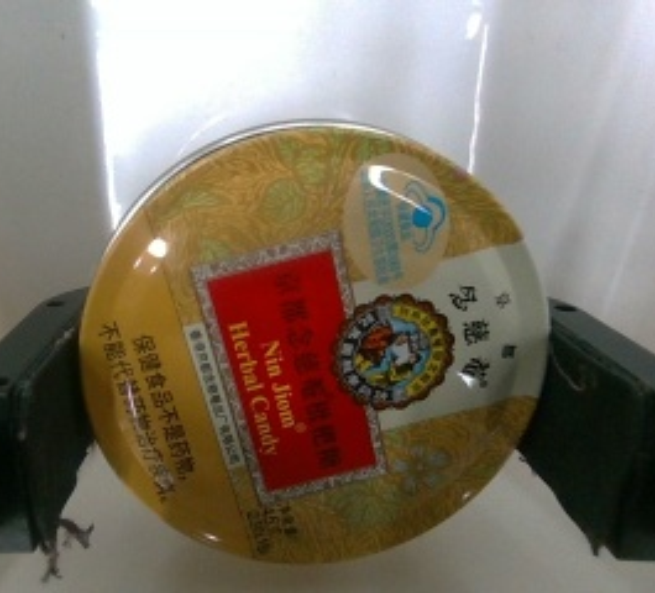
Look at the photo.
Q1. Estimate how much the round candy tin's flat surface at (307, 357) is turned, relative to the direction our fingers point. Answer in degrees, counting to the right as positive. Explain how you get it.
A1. Normal (right, down, forward): (0.17, 0.26, -0.95)
Fingers: (-0.15, -0.31, 0.94)
Result: 1

